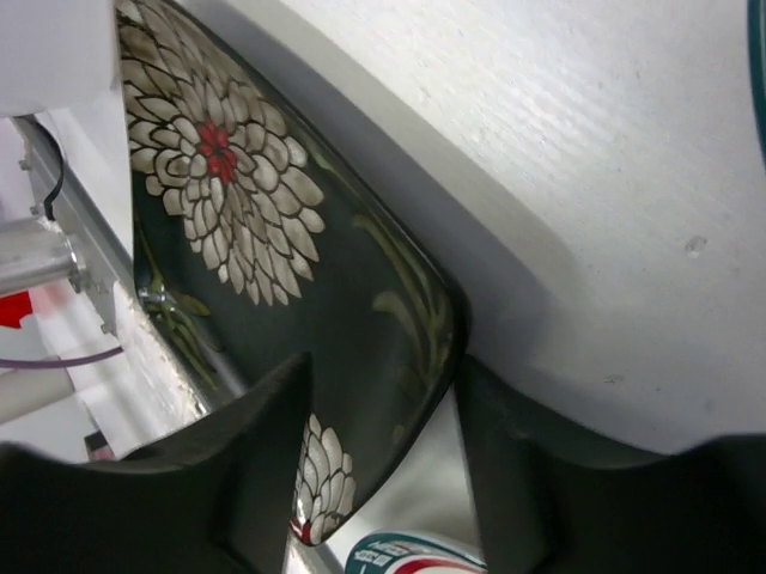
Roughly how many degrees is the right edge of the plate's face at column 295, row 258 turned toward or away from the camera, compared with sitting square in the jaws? 44° toward
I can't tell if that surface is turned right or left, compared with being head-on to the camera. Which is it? left
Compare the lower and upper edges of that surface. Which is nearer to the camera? upper
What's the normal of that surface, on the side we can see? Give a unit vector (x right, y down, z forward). (-0.69, 0.34, -0.64)
